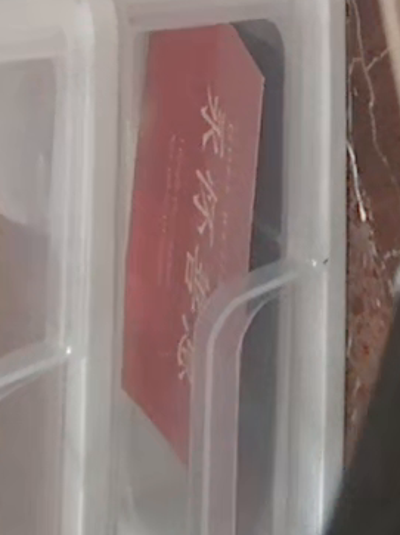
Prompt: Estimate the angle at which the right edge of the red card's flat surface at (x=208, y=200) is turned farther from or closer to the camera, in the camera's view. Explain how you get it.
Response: Normal (right, down, forward): x=0.06, y=0.32, z=-0.95
Result: farther from the camera by 4°

